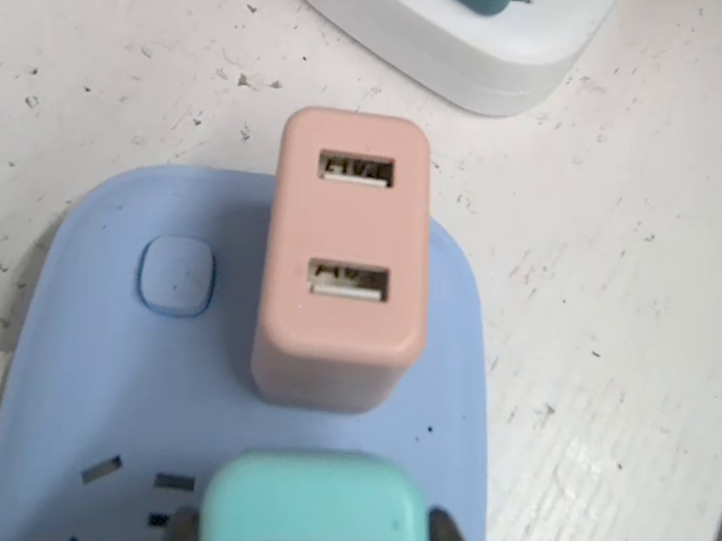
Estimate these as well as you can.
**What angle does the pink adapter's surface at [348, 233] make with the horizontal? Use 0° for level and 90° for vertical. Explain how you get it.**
Normal (right, down, forward): [0.12, -0.30, -0.94]
Up: [0.16, -0.31, -0.94]
Result: 2°

